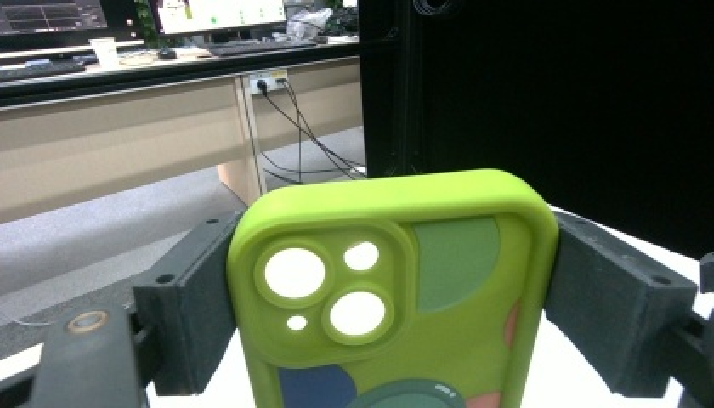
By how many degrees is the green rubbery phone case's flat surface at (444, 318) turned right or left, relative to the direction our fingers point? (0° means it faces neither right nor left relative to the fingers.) right by 6°
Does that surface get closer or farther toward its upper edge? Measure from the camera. closer
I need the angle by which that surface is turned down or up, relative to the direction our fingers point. down by 1°
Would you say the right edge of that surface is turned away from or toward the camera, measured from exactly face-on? away from the camera
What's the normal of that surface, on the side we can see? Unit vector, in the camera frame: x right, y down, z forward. x=0.11, y=0.31, z=-0.94
